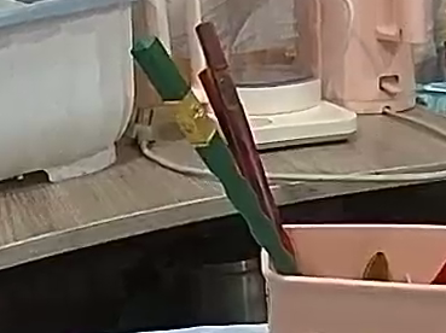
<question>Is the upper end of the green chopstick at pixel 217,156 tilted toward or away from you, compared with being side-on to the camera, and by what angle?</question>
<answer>34° toward me</answer>
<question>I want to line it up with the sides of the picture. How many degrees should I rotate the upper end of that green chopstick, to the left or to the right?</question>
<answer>turn it 32° to the right</answer>
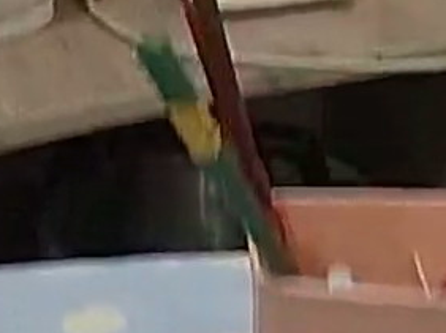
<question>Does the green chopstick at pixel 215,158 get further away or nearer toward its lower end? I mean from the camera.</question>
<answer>further away</answer>
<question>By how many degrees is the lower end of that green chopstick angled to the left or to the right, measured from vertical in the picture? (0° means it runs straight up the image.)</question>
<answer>31° to the right</answer>
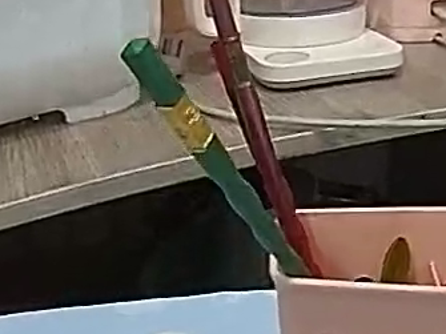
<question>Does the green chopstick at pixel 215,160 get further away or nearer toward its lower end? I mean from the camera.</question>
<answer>further away</answer>
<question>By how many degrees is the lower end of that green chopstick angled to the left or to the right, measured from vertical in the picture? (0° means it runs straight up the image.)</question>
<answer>36° to the right</answer>
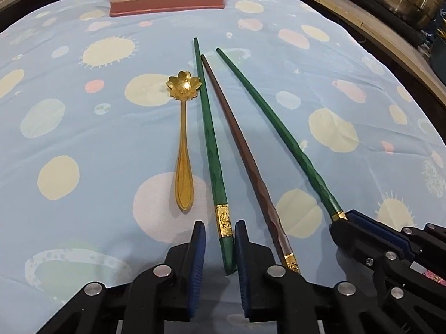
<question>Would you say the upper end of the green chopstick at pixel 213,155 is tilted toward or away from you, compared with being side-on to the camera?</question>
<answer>away from me</answer>
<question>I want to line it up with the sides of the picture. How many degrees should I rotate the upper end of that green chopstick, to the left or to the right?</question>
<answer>turn it 9° to the right</answer>
